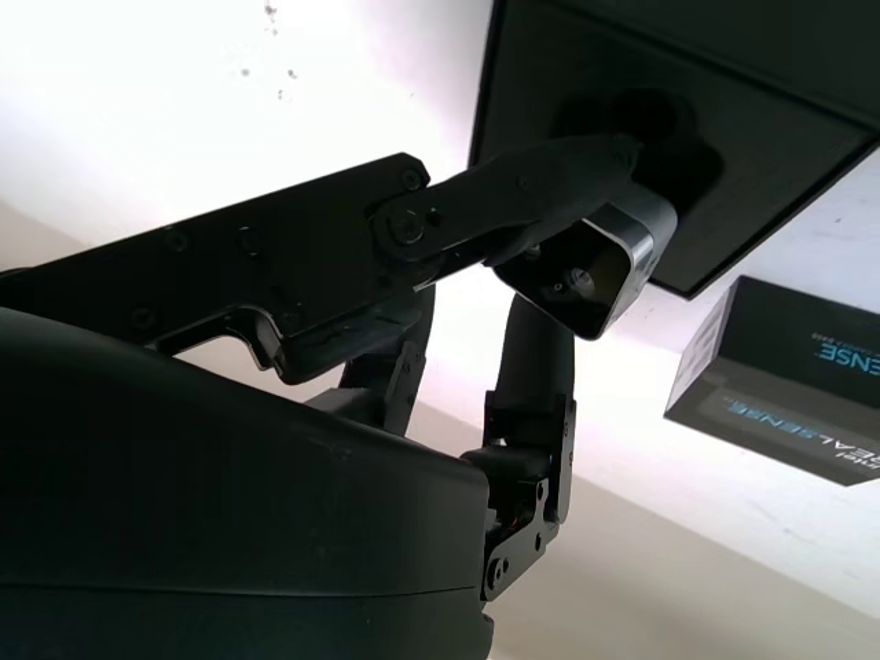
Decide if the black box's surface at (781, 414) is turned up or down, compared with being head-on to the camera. down
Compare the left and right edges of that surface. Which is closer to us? right
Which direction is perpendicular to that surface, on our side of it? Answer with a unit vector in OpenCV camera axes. x=-0.43, y=0.84, z=-0.33
